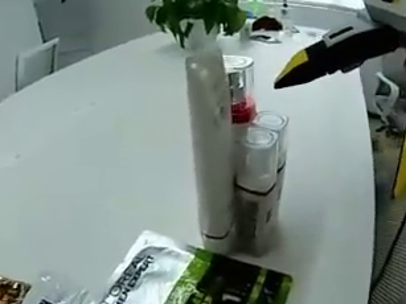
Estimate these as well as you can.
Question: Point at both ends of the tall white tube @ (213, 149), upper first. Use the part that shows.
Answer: (204, 47) and (218, 252)

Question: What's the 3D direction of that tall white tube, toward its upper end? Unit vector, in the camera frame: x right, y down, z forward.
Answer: (-0.07, -0.85, -0.52)

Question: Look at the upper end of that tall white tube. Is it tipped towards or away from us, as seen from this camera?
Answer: towards

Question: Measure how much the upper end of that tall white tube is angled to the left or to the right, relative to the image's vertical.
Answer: left by 4 degrees

